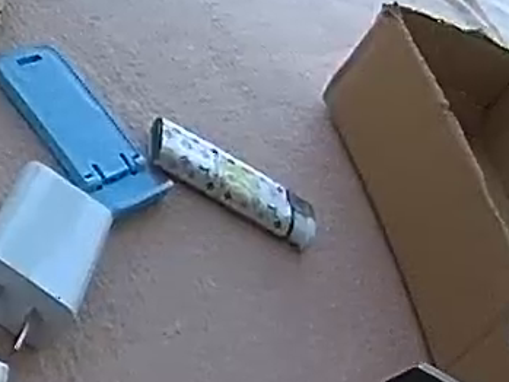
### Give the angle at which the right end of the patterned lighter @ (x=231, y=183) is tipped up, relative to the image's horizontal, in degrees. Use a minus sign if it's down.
-32

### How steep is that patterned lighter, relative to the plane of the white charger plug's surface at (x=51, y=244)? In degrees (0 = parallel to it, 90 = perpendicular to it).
0 degrees

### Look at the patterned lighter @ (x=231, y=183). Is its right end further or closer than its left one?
further

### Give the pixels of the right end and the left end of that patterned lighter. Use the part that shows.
(x=314, y=236) and (x=146, y=133)

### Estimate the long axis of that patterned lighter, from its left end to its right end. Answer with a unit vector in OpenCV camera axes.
x=0.80, y=0.44, z=0.41

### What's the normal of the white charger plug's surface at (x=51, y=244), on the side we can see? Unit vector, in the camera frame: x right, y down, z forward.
x=0.60, y=-0.60, z=-0.53

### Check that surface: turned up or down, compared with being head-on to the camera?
up

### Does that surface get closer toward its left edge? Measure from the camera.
yes

